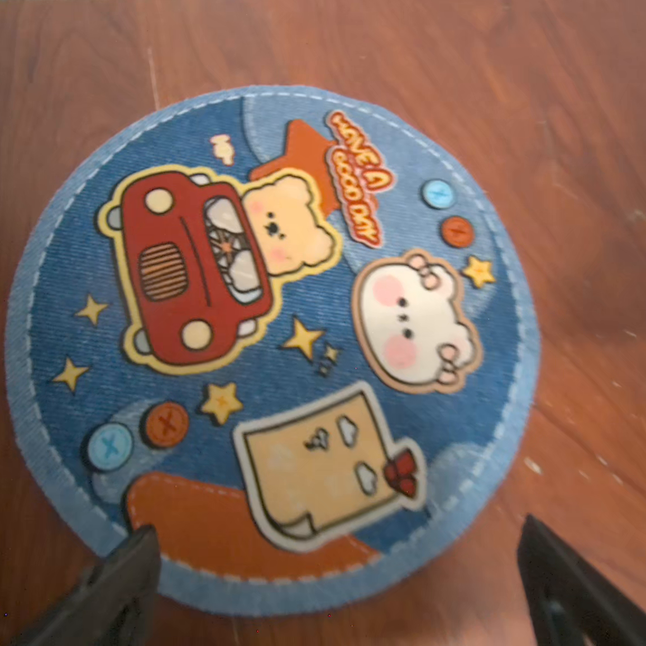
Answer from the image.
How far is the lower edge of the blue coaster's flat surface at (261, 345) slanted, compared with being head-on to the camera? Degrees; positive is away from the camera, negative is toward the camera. -15
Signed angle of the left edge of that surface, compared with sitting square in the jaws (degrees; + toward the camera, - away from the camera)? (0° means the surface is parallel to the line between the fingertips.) 5
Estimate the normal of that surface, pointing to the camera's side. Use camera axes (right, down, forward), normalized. [0.04, -0.31, -0.95]
